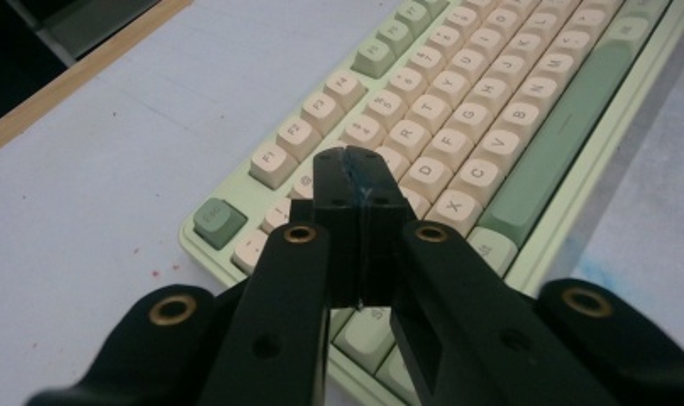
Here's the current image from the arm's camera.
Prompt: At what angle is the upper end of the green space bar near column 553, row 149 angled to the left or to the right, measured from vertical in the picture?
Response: Right by 32°

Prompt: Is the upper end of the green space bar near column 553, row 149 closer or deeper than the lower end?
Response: Deeper

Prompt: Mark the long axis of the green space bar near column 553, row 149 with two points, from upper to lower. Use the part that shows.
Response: column 619, row 43 and column 499, row 236

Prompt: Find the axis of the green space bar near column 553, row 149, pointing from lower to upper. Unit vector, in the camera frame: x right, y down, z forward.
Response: x=0.60, y=-0.73, z=0.33

